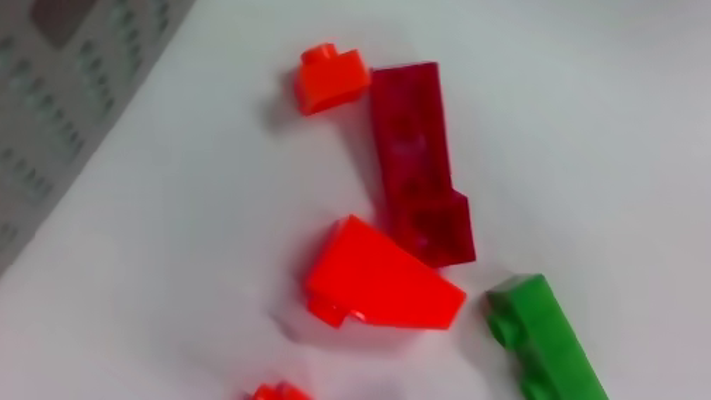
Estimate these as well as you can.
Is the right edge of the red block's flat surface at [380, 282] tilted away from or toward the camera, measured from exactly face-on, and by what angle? Away by 13 degrees.
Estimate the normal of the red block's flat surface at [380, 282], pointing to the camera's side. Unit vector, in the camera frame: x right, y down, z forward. x=0.20, y=-0.14, z=-0.97
